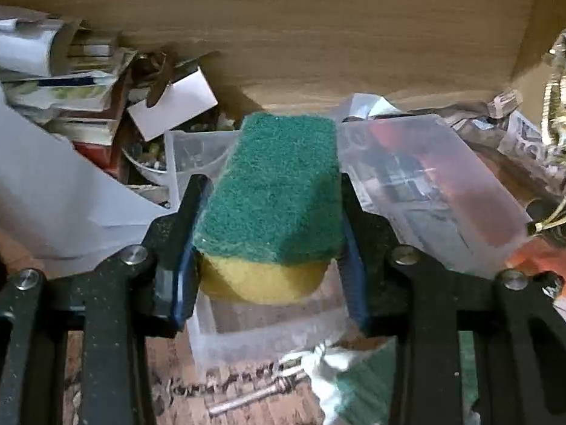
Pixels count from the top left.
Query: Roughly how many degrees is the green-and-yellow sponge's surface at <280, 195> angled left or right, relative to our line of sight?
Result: 3 degrees right.
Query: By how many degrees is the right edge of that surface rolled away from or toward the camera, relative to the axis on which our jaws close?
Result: 0 degrees.
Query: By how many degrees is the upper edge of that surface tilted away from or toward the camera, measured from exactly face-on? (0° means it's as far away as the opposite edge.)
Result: 45 degrees away.
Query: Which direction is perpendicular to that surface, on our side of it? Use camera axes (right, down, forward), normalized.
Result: x=0.04, y=-0.68, z=-0.73
